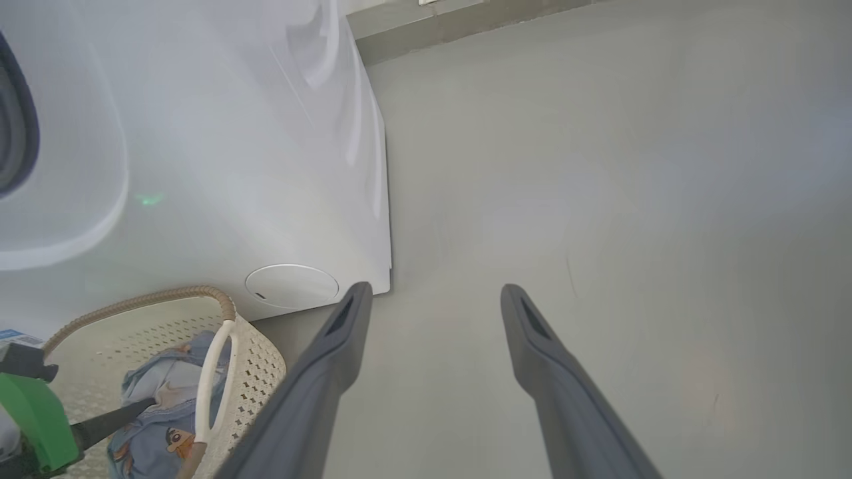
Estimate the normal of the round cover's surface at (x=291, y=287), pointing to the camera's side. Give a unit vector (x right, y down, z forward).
(0.11, 0.79, -0.60)
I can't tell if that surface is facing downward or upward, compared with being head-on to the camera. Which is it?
Down
